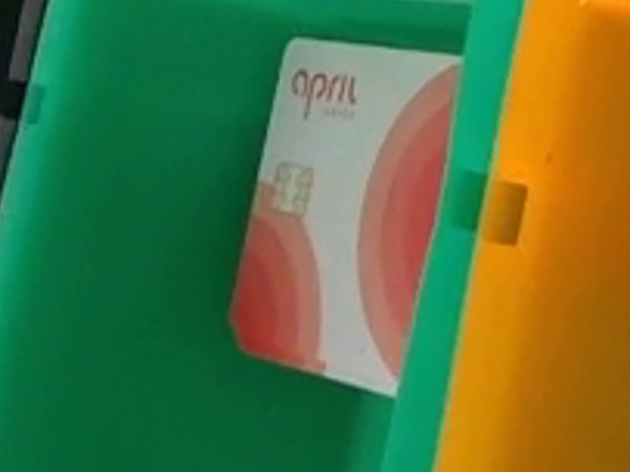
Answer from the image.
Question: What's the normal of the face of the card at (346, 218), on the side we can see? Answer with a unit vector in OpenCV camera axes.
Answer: x=-0.81, y=-0.08, z=-0.59

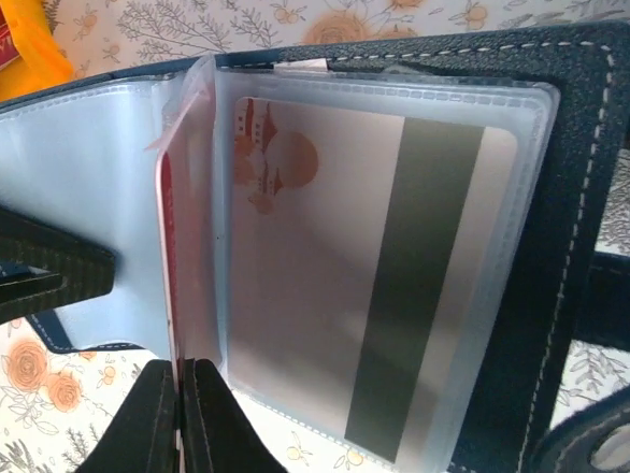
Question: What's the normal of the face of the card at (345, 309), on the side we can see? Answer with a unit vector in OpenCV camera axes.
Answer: x=-0.29, y=0.33, z=-0.90

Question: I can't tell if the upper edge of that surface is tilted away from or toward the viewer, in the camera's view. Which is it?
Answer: toward

